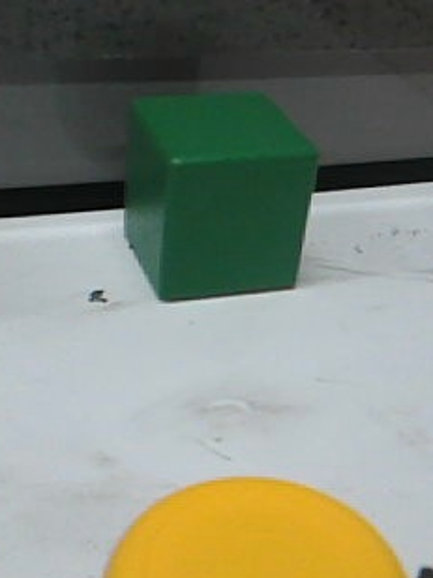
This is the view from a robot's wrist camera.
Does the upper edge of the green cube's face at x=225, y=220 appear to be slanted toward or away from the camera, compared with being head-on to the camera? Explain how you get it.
Normal (right, down, forward): x=0.28, y=0.51, z=-0.81
Result: Toward.
